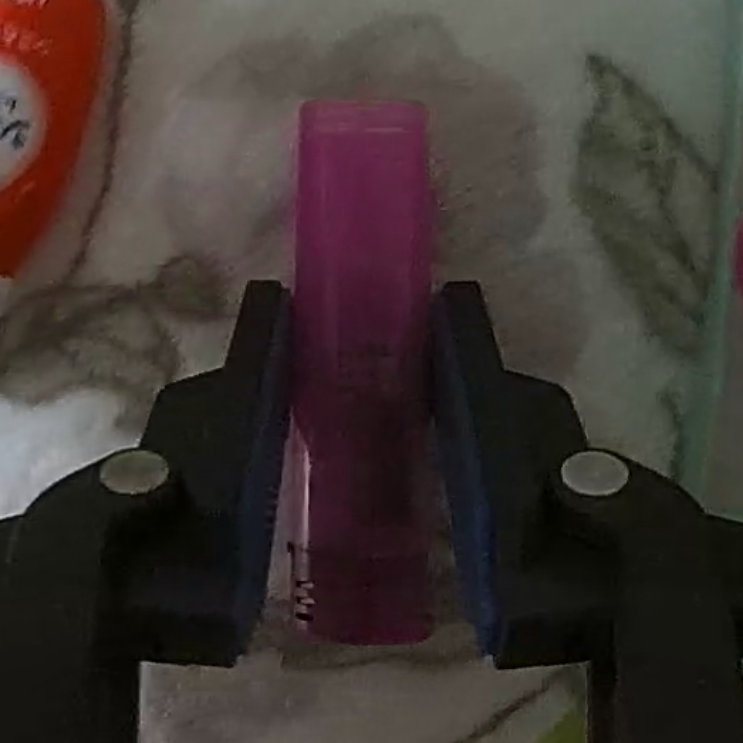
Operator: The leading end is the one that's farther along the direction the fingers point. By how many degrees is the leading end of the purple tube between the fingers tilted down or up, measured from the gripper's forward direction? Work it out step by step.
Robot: Ends: upper <365, 101>; lower <357, 645>
Axis, lower to upper (right, down, forward): (0.01, -1.00, -0.05)
Fingers: (-0.02, -0.56, 0.83)
Result: Up by 59°
